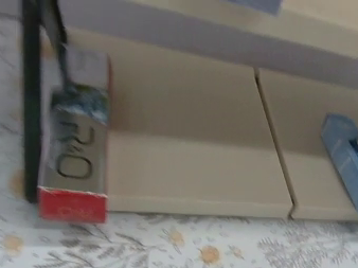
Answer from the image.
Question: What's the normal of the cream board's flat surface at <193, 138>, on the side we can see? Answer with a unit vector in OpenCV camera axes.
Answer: [0.20, -0.72, -0.67]

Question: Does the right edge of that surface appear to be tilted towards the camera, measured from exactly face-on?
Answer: No

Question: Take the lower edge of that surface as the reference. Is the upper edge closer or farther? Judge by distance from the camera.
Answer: Farther

